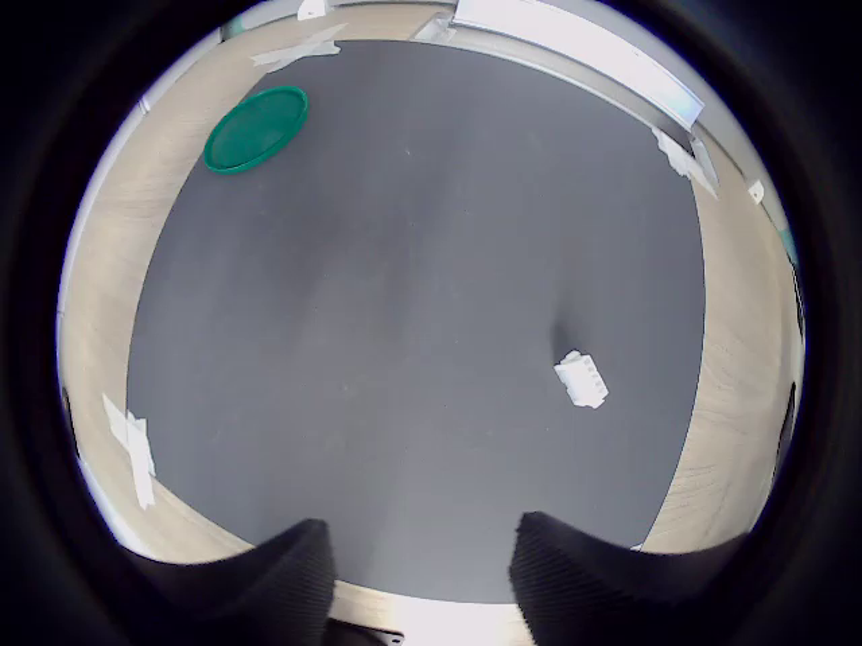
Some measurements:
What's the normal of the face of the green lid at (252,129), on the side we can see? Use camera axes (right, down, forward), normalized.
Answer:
[0.06, -0.13, -0.99]
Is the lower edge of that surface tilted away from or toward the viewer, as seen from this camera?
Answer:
toward the viewer
